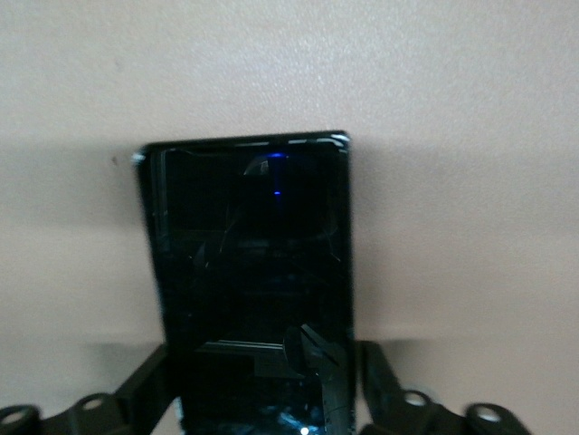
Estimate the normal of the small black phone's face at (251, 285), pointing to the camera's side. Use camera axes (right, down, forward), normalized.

(-0.07, 0.23, -0.97)

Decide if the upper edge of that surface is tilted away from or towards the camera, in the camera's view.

Towards the camera.

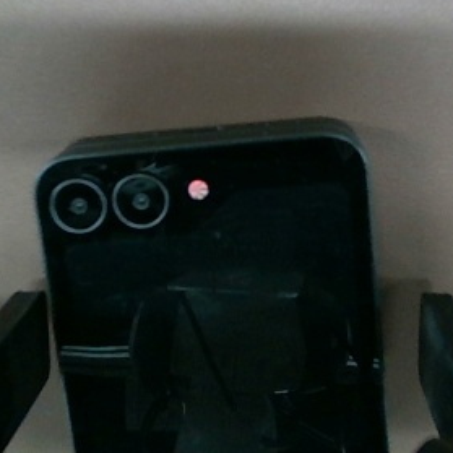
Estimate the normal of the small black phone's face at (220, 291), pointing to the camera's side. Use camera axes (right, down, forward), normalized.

(-0.09, 0.36, -0.93)

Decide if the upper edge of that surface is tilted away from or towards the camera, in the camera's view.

Towards the camera.

